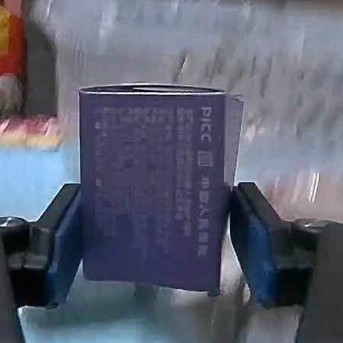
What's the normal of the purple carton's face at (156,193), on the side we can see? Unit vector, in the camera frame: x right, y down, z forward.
(-0.10, 0.18, -0.98)
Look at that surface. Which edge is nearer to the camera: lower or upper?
Upper
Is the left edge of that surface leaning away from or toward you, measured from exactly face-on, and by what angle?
Away by 7 degrees
